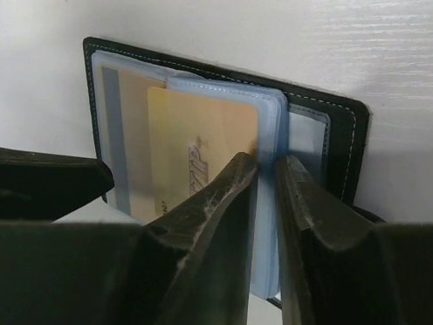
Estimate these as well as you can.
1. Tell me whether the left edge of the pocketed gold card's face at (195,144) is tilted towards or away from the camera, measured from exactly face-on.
away from the camera
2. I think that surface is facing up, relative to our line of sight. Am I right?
no
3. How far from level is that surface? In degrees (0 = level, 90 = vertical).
1 degree
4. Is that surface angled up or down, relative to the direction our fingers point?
up
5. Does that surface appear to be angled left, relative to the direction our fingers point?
yes
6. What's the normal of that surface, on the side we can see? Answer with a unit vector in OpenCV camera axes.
[-0.66, 0.34, -0.68]
